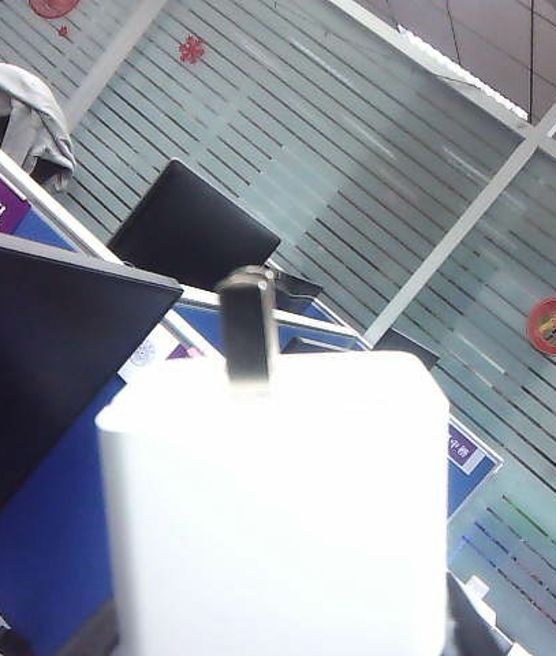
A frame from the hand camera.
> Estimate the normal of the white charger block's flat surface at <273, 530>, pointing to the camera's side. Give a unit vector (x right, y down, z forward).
(-0.08, 0.18, -0.98)
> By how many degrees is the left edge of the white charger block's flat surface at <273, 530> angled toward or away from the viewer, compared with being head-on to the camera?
away by 5 deg
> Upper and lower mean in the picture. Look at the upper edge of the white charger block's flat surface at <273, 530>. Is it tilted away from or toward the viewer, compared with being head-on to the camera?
toward
